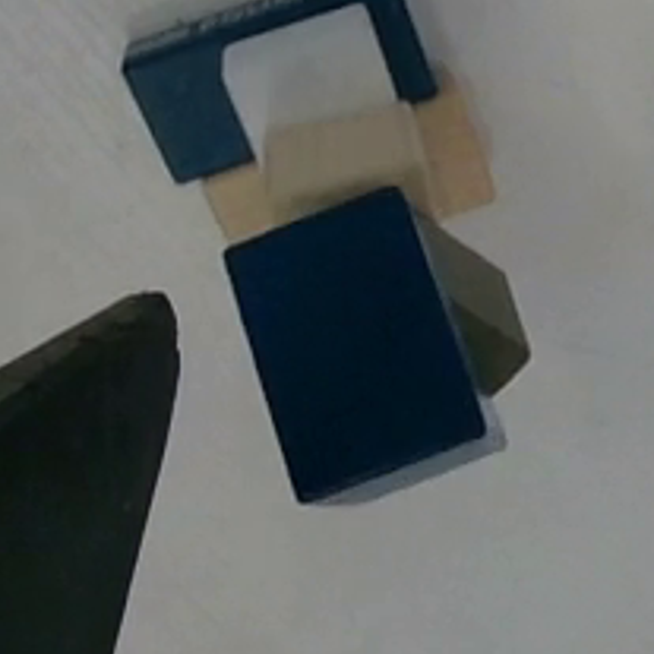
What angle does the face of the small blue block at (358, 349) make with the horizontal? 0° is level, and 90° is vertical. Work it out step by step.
Normal (right, down, forward): (-0.22, -0.08, -0.97)
Up: (0.06, 0.56, -0.83)
Result: 42 degrees
